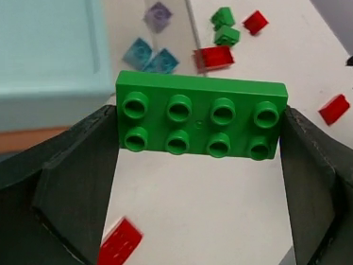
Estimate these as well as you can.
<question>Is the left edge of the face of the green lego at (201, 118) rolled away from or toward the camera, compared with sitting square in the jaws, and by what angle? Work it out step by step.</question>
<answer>Normal (right, down, forward): x=-0.06, y=0.58, z=-0.82
Line between the fingertips: x=0.99, y=0.01, z=-0.11
Result: Toward the camera by 2 deg</answer>
